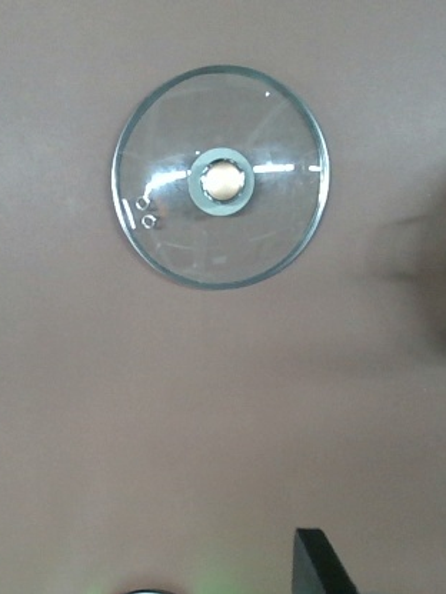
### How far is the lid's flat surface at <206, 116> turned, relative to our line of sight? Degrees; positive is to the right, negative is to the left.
3

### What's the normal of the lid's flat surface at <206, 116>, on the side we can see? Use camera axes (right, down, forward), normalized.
(0.09, 0.15, -0.98)

